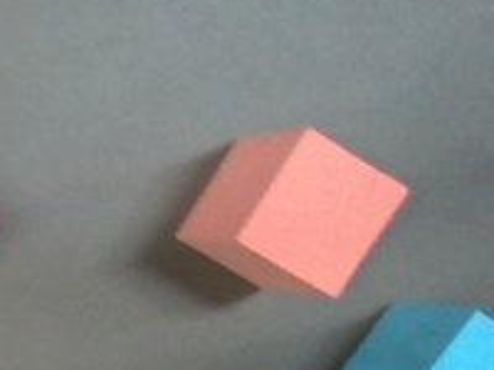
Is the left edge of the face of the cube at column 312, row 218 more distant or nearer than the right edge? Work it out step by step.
Normal (right, down, forward): x=0.48, y=-0.02, z=-0.88
Result: Nearer
